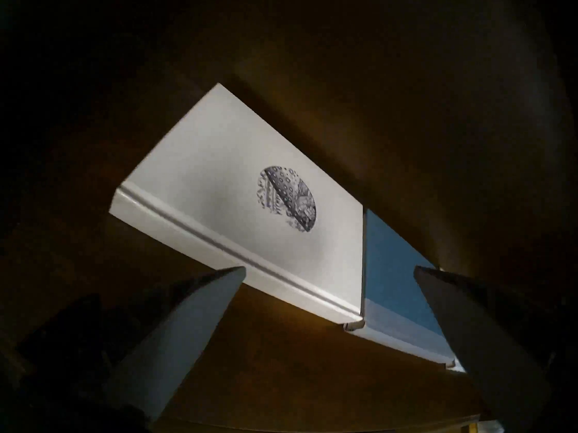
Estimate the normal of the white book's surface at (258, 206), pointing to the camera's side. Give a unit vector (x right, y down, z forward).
[0.62, -0.36, -0.69]
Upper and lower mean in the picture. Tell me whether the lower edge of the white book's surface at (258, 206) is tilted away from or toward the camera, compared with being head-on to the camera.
toward
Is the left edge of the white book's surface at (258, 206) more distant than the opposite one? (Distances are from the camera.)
no
